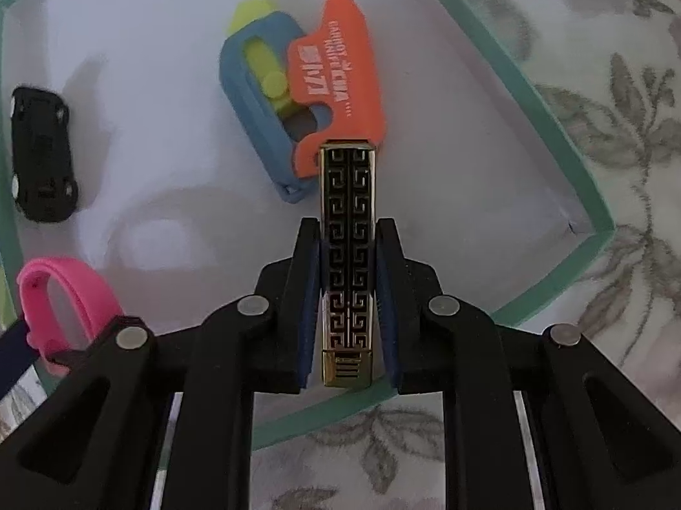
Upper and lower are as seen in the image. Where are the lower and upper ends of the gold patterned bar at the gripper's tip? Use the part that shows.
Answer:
(350, 387) and (346, 140)
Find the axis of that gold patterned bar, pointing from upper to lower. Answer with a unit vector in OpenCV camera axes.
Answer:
[0.02, 0.98, 0.21]
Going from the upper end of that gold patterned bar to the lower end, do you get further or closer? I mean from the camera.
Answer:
further
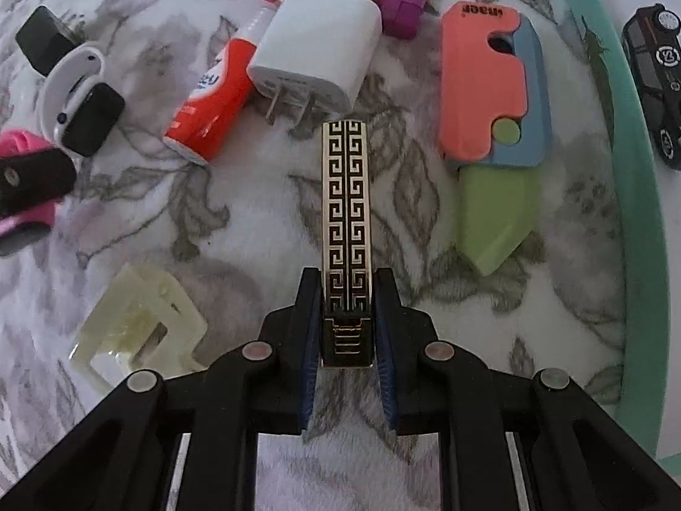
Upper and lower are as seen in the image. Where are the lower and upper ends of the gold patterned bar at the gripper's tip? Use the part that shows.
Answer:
(351, 368) and (342, 120)
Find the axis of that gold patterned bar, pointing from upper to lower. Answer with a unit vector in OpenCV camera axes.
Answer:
[0.03, 0.99, -0.11]
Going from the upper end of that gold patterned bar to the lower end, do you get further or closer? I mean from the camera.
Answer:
closer
